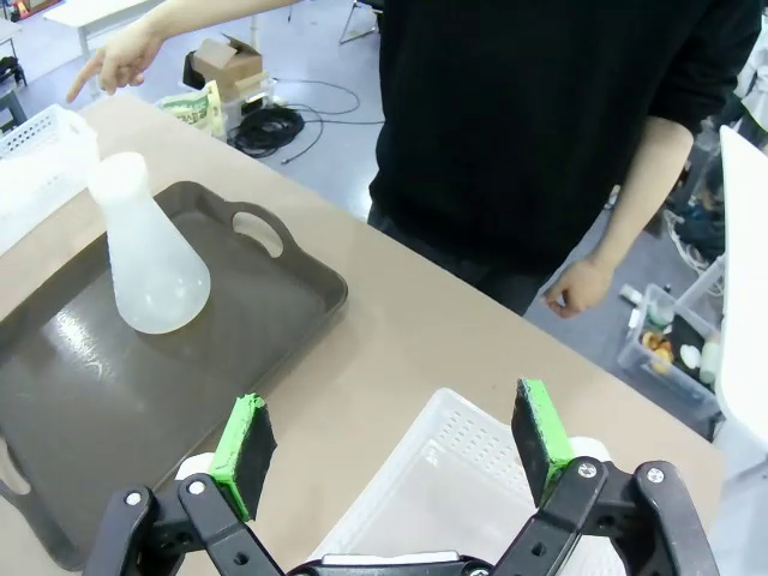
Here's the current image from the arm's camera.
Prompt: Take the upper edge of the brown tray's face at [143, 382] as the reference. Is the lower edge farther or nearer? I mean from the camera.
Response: nearer

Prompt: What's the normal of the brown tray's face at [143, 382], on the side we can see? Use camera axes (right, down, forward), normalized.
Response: [0.10, -0.59, -0.80]

